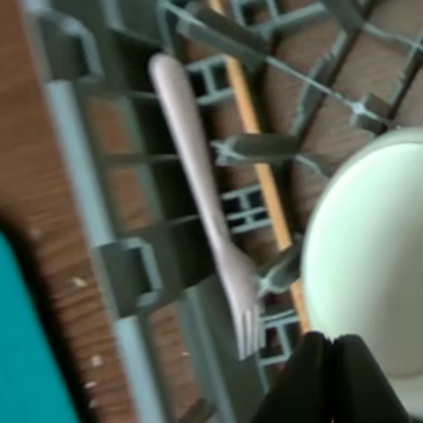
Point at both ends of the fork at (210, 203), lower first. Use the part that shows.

(259, 352) and (161, 53)

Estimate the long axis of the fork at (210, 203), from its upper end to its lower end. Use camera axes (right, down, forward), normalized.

x=0.31, y=0.95, z=-0.04

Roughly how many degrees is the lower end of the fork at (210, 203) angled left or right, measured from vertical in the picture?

Right by 18 degrees

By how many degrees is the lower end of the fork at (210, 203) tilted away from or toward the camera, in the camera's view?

Toward the camera by 4 degrees

